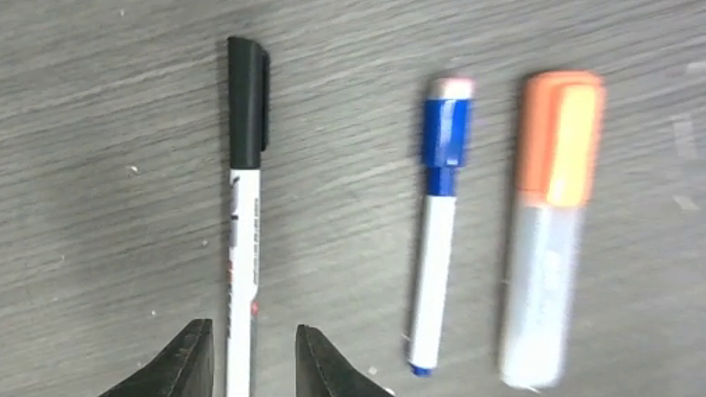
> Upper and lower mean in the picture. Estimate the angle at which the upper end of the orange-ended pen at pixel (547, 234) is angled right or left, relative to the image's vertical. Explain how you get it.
Ends: upper (566, 71); lower (528, 389)
Result: Right by 7 degrees
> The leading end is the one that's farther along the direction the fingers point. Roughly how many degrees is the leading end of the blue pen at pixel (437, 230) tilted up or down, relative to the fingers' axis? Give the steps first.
Ends: upper (453, 78); lower (421, 375)
Axis, lower to upper (right, down, forward): [0.05, -0.98, -0.19]
Fingers: [-0.11, -0.68, 0.72]
Result: Up by 58 degrees
